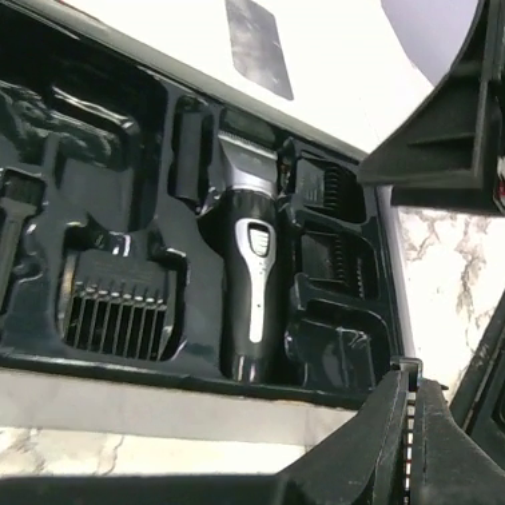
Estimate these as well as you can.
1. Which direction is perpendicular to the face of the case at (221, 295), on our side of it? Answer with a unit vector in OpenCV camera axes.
[0.45, -0.52, -0.72]
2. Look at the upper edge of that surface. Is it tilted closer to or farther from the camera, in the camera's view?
farther from the camera
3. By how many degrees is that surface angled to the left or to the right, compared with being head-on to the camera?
27° to the right
